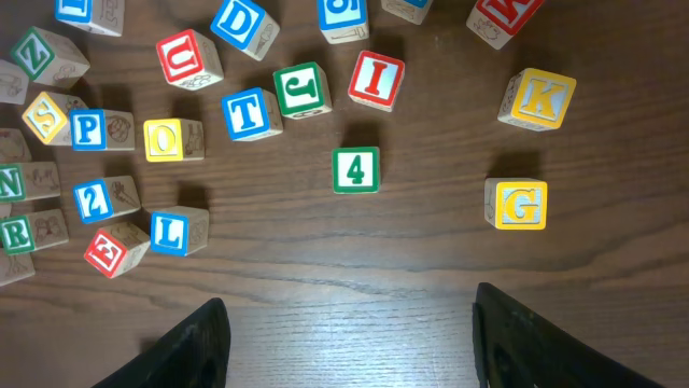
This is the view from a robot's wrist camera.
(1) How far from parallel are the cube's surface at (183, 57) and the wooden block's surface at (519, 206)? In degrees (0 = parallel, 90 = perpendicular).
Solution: 1°
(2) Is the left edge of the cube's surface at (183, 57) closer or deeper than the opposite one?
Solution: deeper
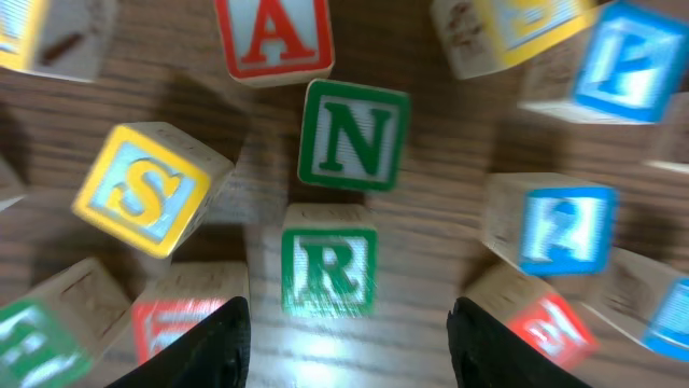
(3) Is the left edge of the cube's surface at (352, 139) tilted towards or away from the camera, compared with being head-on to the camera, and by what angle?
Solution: 6° towards
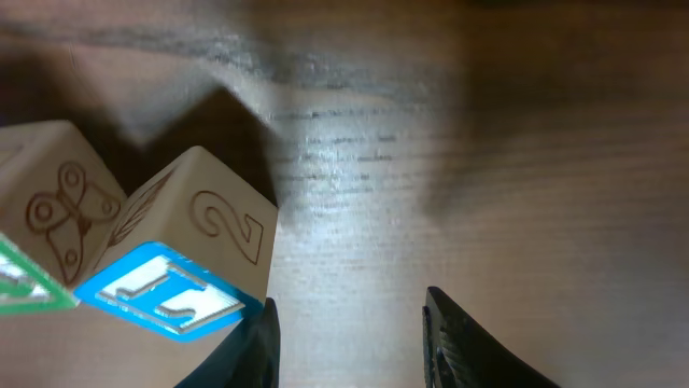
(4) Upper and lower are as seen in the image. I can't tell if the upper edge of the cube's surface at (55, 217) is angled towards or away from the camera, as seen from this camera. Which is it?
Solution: away
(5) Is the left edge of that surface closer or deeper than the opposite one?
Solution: closer
